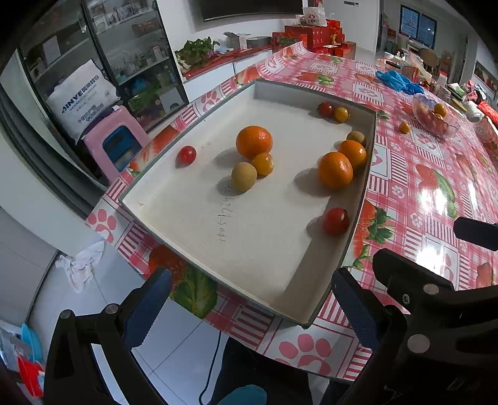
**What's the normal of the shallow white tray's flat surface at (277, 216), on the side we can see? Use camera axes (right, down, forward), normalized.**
x=-0.11, y=-0.55, z=-0.83

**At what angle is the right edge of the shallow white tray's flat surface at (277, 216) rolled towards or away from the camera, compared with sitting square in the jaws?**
Towards by 7°

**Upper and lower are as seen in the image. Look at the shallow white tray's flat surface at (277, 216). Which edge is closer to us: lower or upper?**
Lower

